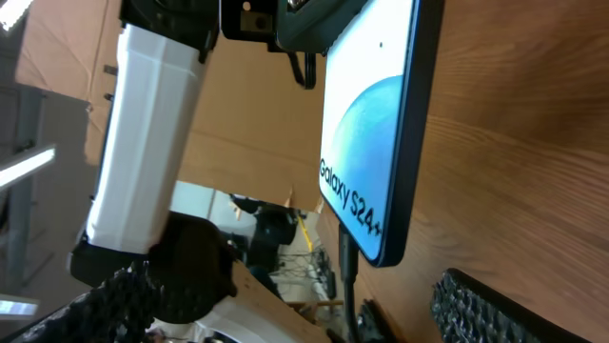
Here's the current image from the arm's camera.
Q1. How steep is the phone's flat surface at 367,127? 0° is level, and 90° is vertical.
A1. 13 degrees

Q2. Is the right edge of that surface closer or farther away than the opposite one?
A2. closer

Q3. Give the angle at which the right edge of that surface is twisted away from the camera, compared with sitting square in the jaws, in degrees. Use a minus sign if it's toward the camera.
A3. -76

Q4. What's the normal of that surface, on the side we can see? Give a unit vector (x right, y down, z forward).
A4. [-0.97, -0.01, -0.24]

